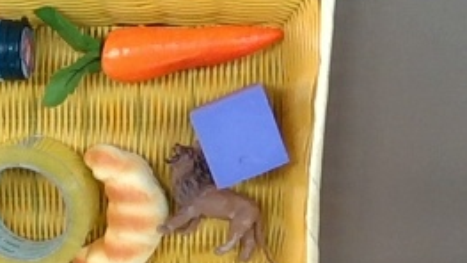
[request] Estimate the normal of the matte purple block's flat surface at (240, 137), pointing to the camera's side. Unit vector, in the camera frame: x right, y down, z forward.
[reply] (-0.08, 0.04, -1.00)
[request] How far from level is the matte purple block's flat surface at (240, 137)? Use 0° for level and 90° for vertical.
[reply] 6 degrees
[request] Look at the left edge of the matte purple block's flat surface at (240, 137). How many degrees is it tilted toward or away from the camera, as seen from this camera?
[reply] away by 4 degrees
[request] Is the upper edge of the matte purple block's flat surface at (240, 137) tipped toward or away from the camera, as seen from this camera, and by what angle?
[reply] toward by 3 degrees
